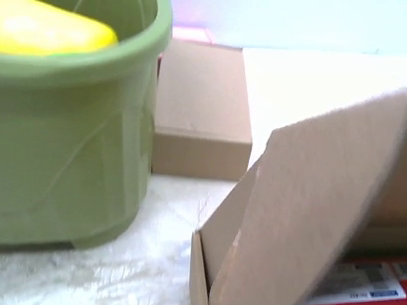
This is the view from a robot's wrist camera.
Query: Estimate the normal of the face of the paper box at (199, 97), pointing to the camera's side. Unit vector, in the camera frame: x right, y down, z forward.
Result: [0.11, -0.77, -0.63]
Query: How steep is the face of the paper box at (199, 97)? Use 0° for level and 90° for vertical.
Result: 1°
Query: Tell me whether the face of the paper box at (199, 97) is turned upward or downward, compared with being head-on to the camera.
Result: up
